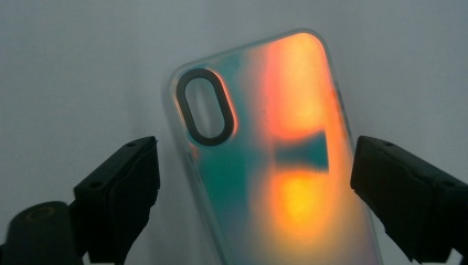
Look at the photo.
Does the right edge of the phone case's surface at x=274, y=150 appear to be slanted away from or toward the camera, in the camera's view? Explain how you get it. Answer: Normal (right, down, forward): (0.13, 0.10, -0.99)
Result: Away.
